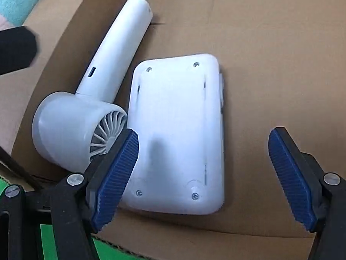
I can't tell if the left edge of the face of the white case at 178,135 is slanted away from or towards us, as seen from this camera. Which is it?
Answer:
away from us
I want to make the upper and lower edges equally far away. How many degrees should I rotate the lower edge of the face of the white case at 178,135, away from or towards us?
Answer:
turn it 15 degrees away from us
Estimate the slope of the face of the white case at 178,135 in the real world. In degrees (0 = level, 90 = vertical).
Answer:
3 degrees
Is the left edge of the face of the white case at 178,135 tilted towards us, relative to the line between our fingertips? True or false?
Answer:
false
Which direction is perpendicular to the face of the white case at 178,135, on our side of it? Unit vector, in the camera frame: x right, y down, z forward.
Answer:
[-0.28, -0.27, -0.92]
